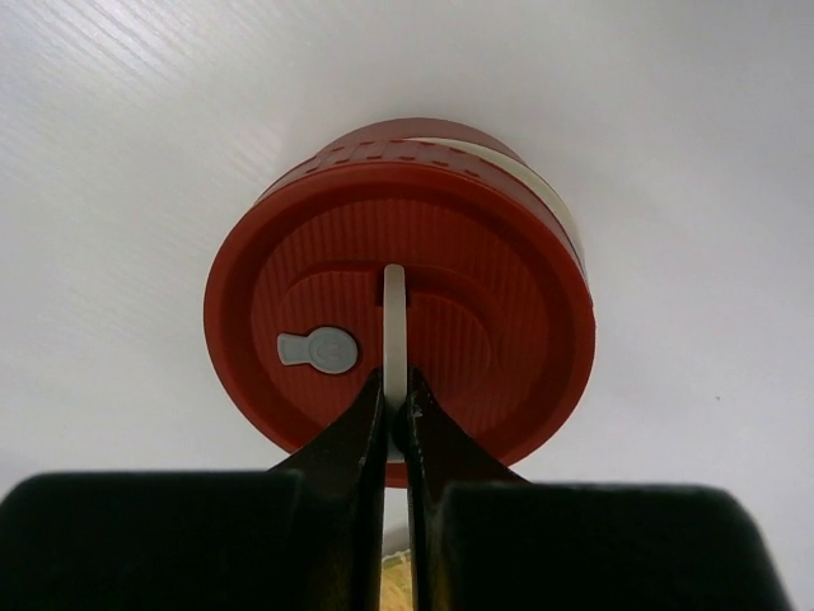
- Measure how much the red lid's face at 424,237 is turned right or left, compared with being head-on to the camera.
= 2° right
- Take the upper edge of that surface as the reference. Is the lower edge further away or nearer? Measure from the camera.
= Further away
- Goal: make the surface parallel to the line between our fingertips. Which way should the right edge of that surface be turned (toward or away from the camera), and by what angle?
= 0°
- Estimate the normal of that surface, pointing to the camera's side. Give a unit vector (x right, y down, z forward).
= x=0.00, y=0.48, z=-0.88
